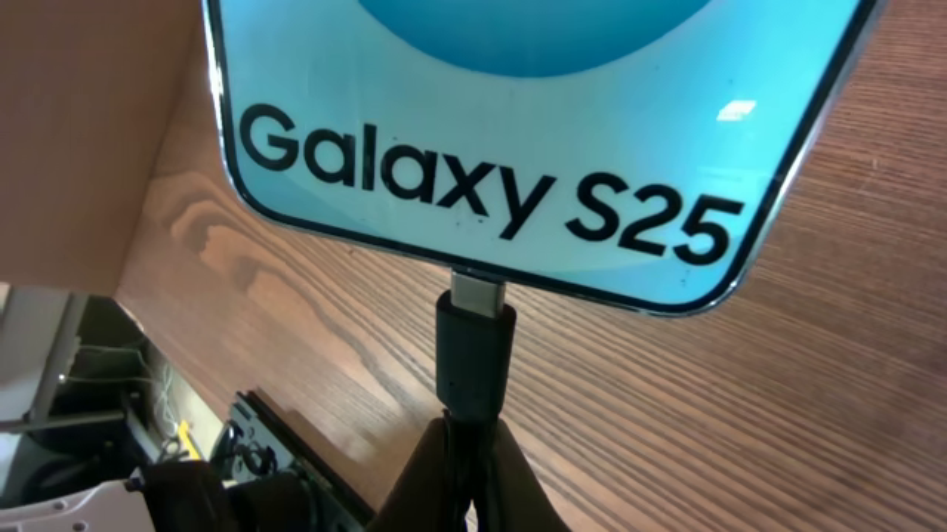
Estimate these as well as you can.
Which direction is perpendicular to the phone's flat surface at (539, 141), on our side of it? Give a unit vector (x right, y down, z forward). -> x=-0.22, y=0.43, z=-0.87
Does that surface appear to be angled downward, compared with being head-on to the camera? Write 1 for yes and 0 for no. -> 1
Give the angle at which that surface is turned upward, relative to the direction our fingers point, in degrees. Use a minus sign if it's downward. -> -2
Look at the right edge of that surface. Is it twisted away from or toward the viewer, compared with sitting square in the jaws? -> Toward the viewer
